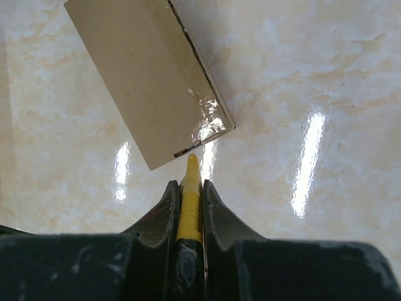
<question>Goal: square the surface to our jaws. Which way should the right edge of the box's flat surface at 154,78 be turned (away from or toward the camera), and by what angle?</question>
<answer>Turn it away from the camera by 14 degrees.</answer>
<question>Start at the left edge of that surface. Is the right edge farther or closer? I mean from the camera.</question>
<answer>Closer.</answer>
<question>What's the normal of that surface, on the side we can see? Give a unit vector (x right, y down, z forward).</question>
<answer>x=-0.23, y=0.19, z=-0.96</answer>
